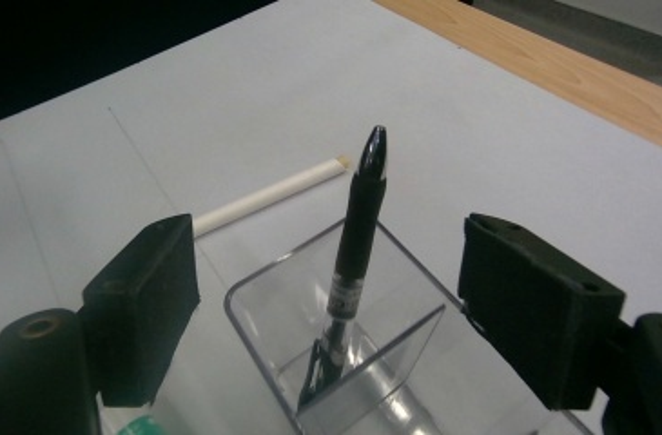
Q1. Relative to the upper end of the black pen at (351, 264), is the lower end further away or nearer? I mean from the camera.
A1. further away

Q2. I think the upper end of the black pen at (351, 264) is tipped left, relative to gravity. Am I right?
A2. no

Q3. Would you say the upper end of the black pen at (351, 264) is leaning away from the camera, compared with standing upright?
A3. yes

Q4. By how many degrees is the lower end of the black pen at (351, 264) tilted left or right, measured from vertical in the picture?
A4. left by 13 degrees

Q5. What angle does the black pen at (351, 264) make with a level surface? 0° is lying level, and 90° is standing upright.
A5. 59 degrees

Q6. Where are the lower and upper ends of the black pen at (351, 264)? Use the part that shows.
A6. (317, 410) and (382, 126)

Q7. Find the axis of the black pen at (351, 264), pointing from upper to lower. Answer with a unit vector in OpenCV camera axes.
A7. [-0.17, 0.89, 0.42]

